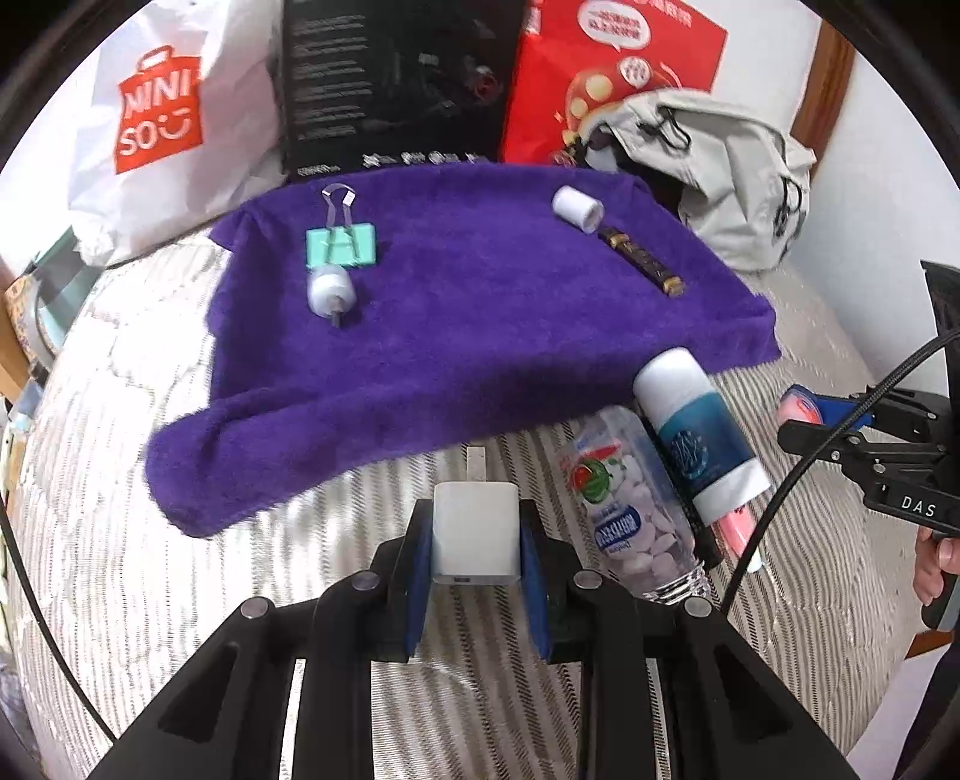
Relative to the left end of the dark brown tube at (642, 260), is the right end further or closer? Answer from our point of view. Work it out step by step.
Ends: right (682, 295); left (600, 227)
Axis, left to right (right, down, forward): x=0.55, y=0.72, z=-0.42
Result: Closer.
